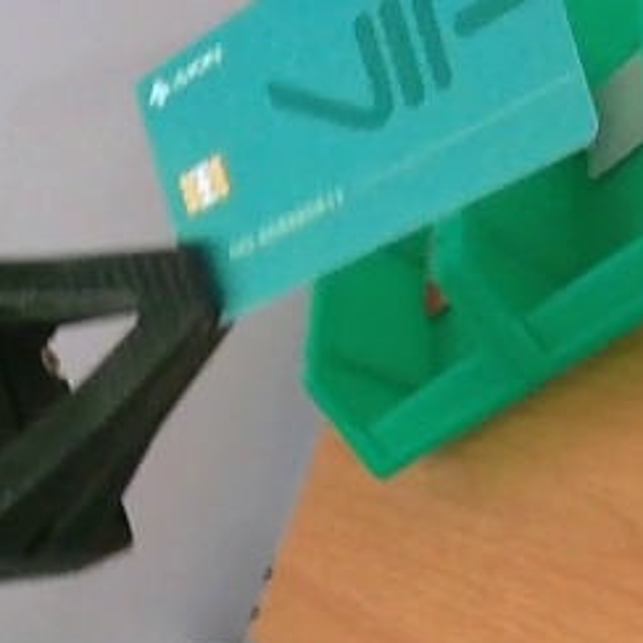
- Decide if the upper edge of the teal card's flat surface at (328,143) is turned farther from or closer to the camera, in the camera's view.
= farther
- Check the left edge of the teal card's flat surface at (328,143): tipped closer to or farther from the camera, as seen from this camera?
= farther
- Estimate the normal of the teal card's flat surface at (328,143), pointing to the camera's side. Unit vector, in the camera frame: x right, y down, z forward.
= (-0.51, -0.12, -0.85)
